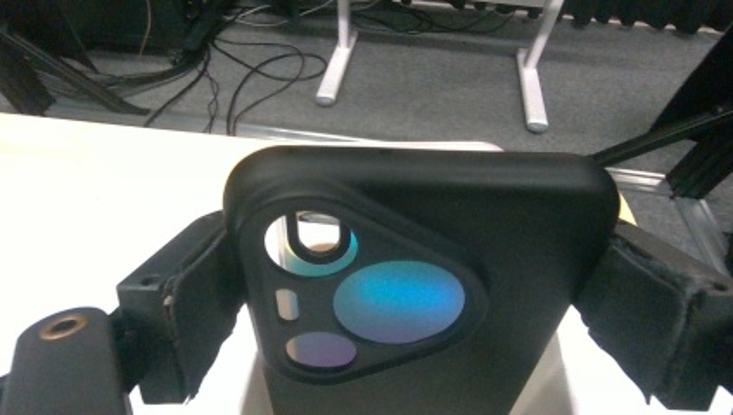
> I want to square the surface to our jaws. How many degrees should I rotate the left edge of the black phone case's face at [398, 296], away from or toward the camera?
0°
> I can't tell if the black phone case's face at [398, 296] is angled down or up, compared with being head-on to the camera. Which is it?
down
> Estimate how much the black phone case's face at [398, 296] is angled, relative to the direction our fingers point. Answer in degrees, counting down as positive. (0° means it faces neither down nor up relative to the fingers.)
10
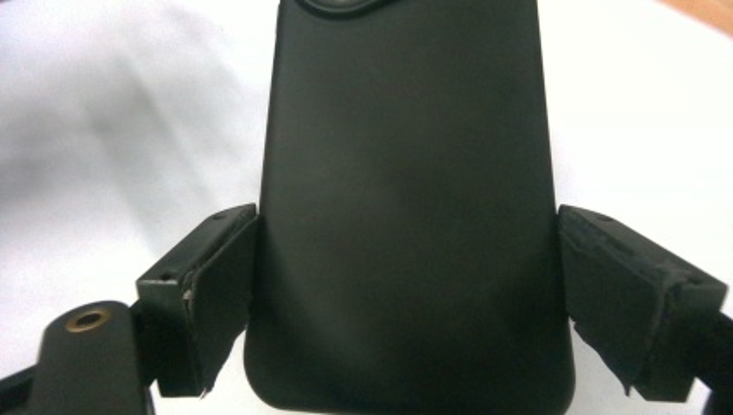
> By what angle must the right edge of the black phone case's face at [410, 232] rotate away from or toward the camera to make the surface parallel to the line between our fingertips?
turn it 4° away from the camera
